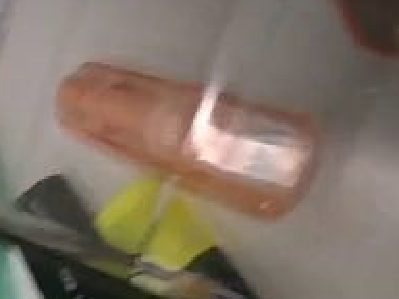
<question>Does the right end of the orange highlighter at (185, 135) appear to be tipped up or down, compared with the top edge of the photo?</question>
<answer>Down.</answer>
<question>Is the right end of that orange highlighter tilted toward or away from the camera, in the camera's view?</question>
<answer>Toward the camera.</answer>
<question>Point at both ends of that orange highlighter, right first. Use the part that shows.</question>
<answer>(309, 181) and (58, 89)</answer>
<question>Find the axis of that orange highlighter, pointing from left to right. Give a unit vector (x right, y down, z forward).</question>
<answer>x=0.80, y=0.29, z=-0.52</answer>
